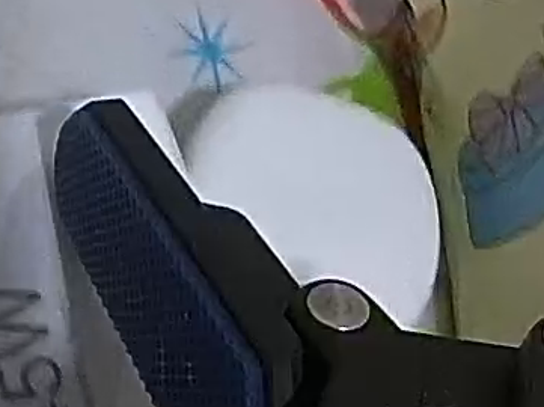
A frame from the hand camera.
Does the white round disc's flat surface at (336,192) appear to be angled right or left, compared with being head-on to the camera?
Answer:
Right
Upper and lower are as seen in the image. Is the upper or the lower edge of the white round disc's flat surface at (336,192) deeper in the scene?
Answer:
Upper
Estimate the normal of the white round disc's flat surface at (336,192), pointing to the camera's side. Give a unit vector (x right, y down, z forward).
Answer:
[0.54, -0.30, -0.79]
